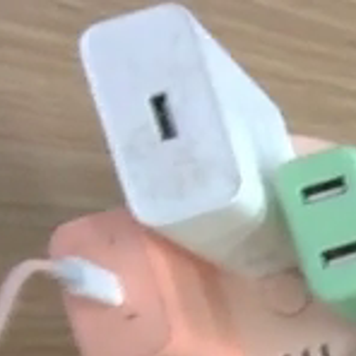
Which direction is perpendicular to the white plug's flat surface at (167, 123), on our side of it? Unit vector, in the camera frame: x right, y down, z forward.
[-0.44, -0.24, -0.86]

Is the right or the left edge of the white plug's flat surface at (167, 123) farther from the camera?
left

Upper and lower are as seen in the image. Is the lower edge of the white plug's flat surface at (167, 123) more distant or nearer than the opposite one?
nearer

